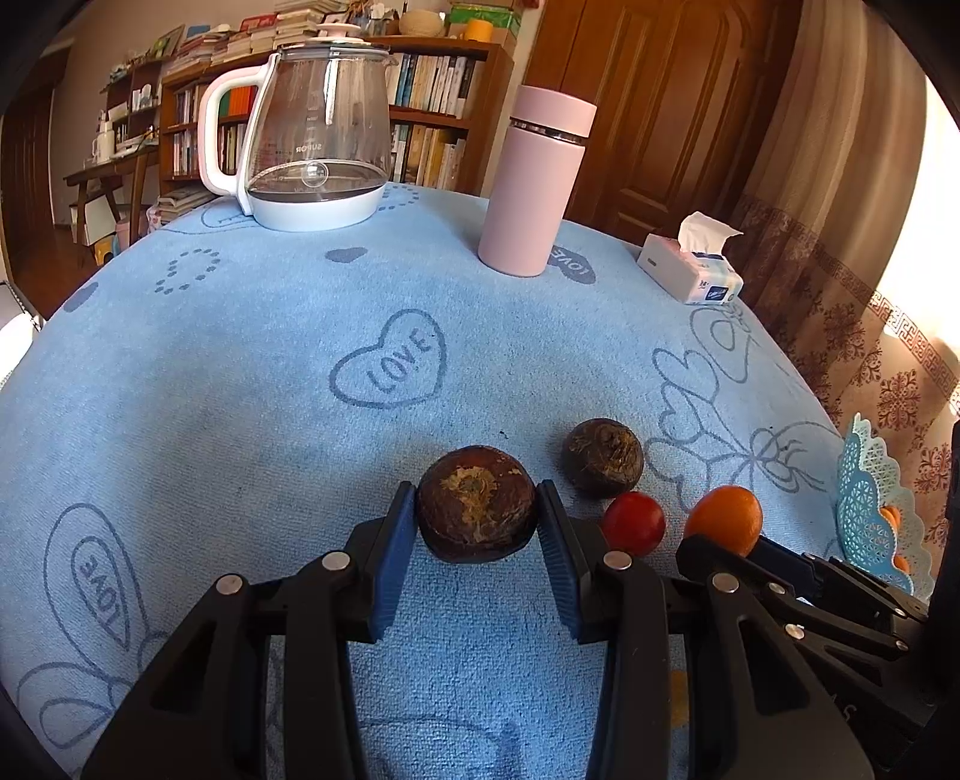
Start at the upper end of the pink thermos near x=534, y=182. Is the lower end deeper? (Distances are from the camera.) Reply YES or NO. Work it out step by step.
Ends: lower x=505, y=274; upper x=563, y=92
Axis, upper to lower (right, down, forward): [-0.23, 0.67, 0.71]
Result: YES
